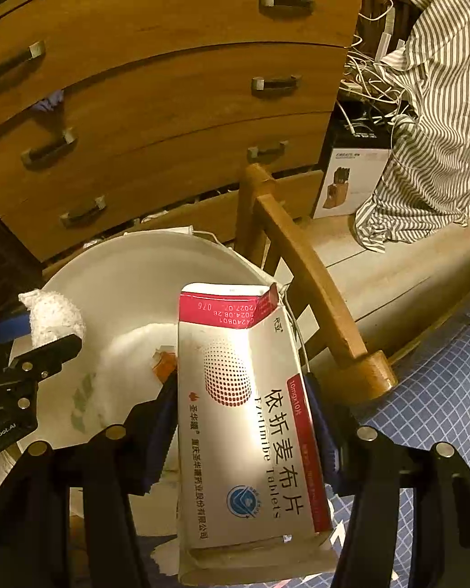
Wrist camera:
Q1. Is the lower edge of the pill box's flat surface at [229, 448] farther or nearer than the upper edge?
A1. nearer

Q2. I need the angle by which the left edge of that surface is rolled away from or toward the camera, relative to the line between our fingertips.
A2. 6° toward the camera

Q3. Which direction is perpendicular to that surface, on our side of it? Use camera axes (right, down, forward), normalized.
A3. [0.10, -0.71, -0.69]

